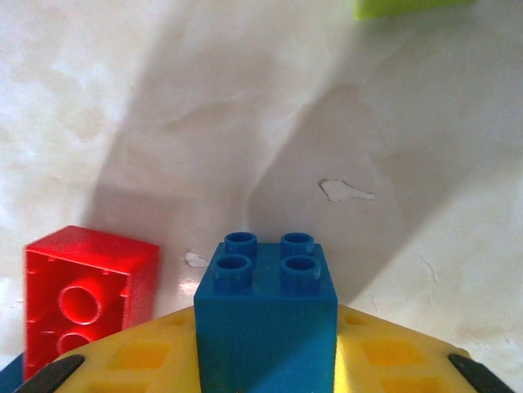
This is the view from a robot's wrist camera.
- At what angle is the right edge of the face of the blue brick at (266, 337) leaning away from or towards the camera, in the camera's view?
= Towards by 3°
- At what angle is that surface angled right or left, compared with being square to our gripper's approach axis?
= Left by 4°
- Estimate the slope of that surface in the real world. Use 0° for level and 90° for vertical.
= 3°
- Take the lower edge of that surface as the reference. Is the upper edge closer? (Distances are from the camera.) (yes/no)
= Yes
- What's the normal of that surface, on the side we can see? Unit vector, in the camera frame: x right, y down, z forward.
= x=-0.06, y=0.22, z=-0.97
